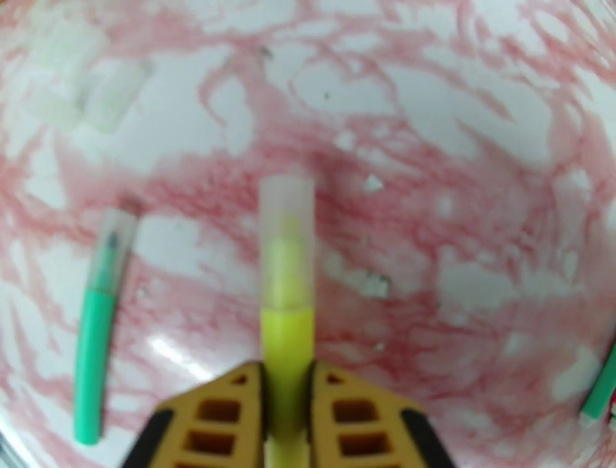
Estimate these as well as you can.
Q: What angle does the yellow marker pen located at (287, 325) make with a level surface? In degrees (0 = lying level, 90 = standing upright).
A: 2 deg
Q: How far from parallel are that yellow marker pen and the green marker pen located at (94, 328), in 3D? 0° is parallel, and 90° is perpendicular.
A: 17 deg
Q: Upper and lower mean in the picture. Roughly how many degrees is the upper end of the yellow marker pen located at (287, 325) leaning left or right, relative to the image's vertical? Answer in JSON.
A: {"direction": "none", "degrees": 0}
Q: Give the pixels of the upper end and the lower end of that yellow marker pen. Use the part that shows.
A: (287, 175) and (287, 467)
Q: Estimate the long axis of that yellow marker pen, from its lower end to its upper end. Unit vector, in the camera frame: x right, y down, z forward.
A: x=0.00, y=-1.00, z=0.03
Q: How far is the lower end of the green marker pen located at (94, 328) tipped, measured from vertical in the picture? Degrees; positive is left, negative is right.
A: 8
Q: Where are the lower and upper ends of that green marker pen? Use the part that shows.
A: (87, 444) and (121, 210)
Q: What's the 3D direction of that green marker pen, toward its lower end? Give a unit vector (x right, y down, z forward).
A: x=-0.28, y=0.96, z=-0.07
